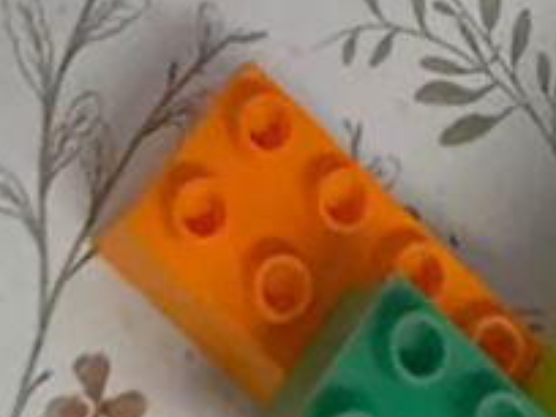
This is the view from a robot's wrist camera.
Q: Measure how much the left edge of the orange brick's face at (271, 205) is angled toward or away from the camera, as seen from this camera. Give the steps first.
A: Normal (right, down, forward): (0.36, -0.13, -0.92)
Result: Toward by 21 degrees.
